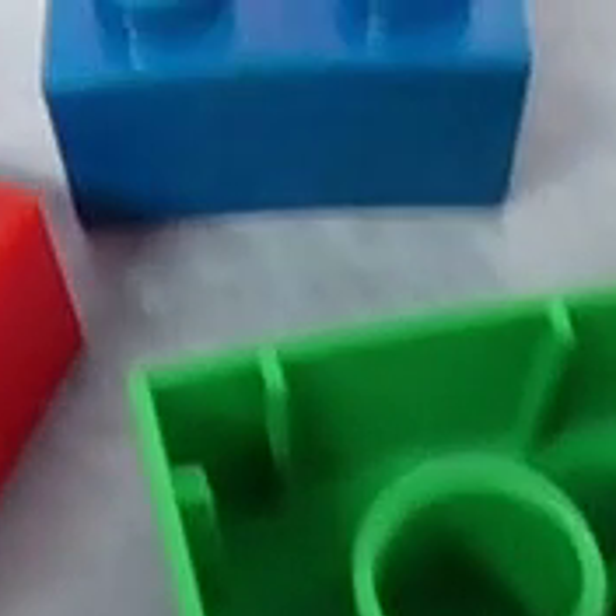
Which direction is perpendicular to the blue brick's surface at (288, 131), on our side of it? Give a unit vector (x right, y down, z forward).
[0.04, 0.88, -0.48]
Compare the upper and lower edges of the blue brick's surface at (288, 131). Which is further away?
the lower edge
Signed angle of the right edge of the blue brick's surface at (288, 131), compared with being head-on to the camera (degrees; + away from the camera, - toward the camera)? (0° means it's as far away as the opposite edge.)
3
